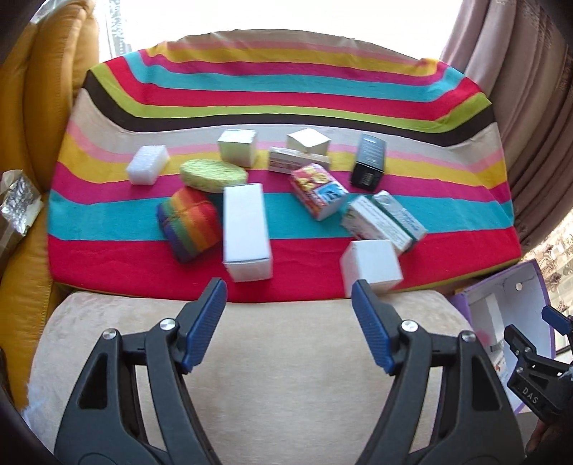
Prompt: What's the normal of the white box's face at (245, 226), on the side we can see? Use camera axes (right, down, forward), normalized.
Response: [0.07, -0.53, -0.84]

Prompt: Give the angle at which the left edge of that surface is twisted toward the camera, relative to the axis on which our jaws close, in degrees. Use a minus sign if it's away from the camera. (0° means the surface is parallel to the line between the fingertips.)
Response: 4

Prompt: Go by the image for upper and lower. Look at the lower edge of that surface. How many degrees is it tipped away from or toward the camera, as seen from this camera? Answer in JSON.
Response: {"direction": "toward", "degrees": 34}

